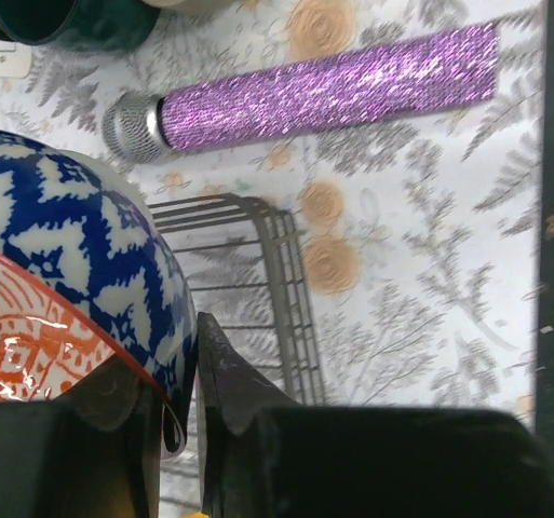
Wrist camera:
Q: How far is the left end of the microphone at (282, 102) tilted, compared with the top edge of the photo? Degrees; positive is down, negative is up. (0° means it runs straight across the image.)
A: 11
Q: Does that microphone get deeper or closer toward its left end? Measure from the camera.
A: Deeper.
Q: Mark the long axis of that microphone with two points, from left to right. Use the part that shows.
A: (103, 136) and (498, 62)
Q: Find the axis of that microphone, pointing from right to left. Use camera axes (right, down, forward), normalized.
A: x=-0.95, y=0.02, z=0.32
